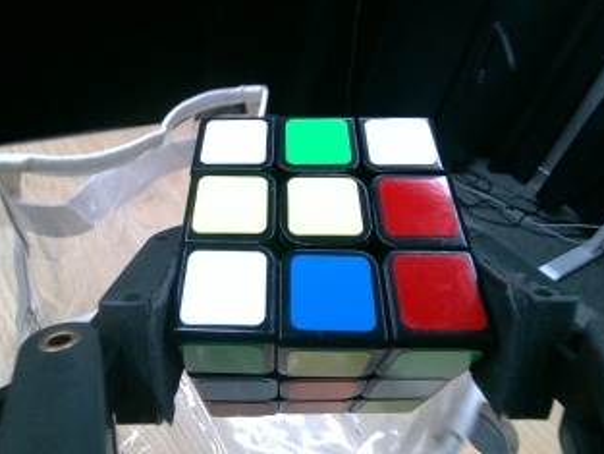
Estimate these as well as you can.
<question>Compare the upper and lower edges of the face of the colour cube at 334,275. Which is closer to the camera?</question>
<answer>The lower edge.</answer>
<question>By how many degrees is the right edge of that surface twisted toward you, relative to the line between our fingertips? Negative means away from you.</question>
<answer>-1</answer>
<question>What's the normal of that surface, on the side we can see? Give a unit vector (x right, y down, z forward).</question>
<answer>x=0.06, y=-0.56, z=-0.83</answer>
